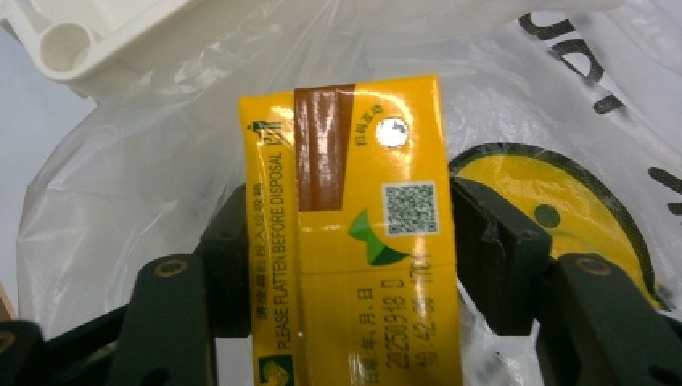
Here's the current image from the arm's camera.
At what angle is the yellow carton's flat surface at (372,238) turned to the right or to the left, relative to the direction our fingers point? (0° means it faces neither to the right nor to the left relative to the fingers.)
To the left by 4°

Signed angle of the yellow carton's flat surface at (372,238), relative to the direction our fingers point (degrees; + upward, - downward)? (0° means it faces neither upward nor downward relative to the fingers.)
25

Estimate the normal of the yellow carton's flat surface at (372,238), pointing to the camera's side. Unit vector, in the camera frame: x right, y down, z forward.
x=-0.05, y=-0.12, z=-0.99

